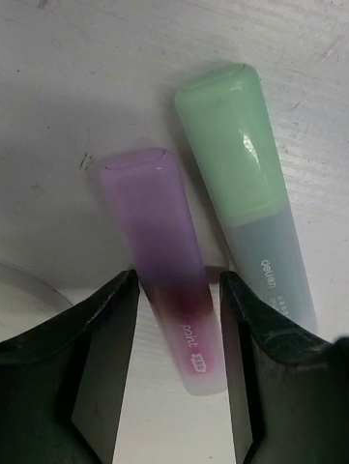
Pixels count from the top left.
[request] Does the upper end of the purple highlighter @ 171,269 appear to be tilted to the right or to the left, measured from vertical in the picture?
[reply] Left
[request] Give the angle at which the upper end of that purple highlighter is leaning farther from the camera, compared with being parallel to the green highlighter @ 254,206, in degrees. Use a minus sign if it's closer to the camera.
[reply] 0
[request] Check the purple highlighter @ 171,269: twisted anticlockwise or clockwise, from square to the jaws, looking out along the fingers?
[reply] Anticlockwise
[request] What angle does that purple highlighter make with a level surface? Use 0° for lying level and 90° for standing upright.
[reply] 1 degree
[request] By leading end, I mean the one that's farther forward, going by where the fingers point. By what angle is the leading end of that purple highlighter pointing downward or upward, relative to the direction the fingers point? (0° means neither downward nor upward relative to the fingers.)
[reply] 73 degrees up
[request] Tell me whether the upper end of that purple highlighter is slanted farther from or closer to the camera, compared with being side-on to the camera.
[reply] Closer
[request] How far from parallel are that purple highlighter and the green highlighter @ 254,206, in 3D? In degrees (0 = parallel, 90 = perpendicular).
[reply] 9 degrees
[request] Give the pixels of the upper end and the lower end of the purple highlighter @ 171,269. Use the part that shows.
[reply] 133,149 and 210,394
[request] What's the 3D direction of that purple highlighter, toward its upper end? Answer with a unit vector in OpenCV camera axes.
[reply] x=-0.24, y=-0.82, z=-0.52
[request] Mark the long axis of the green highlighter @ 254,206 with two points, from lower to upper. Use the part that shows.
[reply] 296,339 and 210,71
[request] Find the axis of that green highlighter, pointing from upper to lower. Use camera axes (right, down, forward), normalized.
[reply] x=0.37, y=0.76, z=0.54
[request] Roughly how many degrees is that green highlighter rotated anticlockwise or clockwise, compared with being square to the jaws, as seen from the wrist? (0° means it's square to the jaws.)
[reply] 21 degrees anticlockwise
